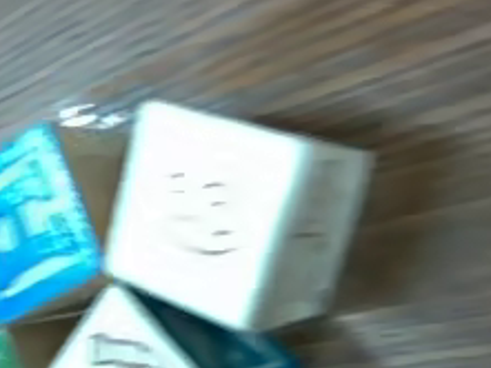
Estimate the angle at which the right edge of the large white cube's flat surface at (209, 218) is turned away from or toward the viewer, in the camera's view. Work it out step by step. Normal (right, down, forward): x=-0.45, y=-0.03, z=-0.89
Result: 29 degrees toward.
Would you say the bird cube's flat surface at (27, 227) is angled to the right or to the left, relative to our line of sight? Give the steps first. Normal (right, down, forward): x=-0.45, y=-0.02, z=-0.89
Result: Left.
